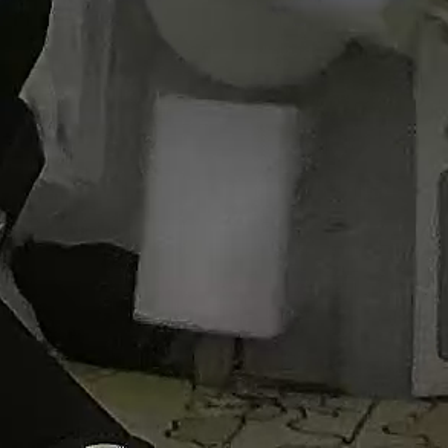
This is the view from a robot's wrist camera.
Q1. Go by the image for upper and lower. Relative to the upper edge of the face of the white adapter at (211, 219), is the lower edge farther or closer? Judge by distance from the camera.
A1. farther

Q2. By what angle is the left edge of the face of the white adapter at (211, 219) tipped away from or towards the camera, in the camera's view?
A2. 13 degrees away

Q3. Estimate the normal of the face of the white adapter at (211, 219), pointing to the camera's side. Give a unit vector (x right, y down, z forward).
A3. (-0.21, 0.15, -0.96)

